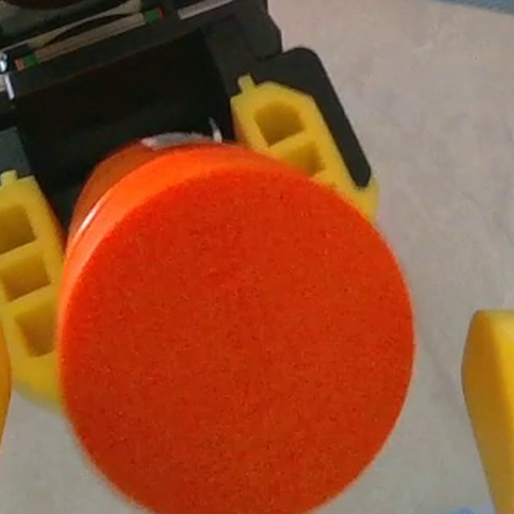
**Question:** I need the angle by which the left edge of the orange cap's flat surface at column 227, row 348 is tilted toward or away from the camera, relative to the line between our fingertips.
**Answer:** toward by 8°

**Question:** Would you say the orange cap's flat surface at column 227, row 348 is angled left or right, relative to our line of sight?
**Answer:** right

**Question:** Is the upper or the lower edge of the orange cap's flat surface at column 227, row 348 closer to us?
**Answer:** upper

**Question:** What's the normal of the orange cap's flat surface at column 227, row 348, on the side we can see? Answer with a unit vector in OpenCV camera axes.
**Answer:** x=0.18, y=0.21, z=-0.96

